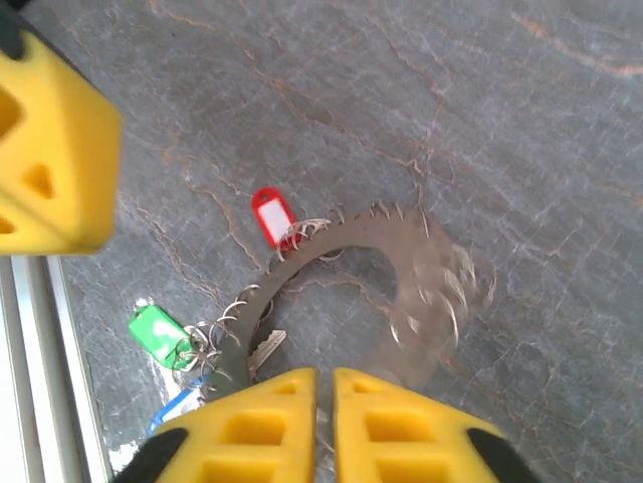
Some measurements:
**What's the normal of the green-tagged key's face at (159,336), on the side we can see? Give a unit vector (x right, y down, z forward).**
x=-0.07, y=-0.37, z=-0.93

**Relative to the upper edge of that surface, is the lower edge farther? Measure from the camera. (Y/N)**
N

